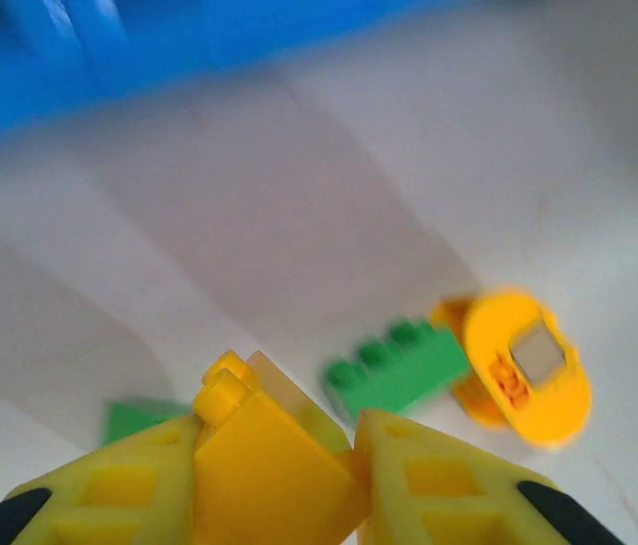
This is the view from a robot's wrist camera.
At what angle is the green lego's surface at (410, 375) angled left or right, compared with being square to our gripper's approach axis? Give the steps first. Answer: Normal (right, down, forward): [0.24, -0.12, -0.96]
Fingers: [-0.08, -0.43, 0.90]
Result: 11 degrees right
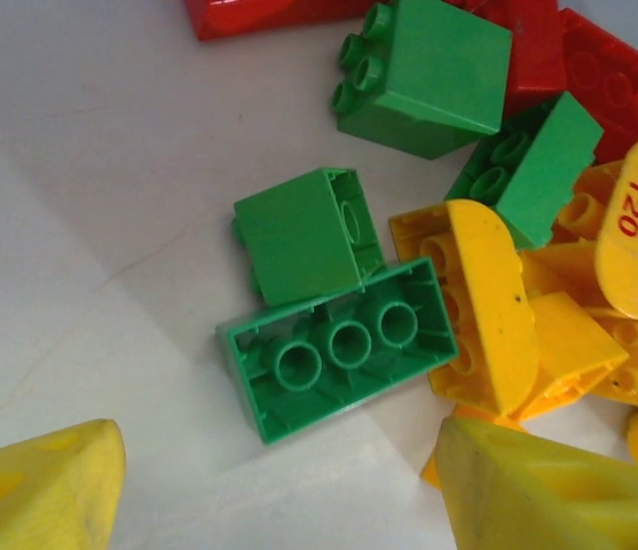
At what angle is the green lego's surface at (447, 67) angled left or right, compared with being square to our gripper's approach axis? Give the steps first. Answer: Normal (right, down, forward): [0.38, -0.03, -0.92]
Fingers: [-0.09, -0.43, 0.90]
Result: 20 degrees right
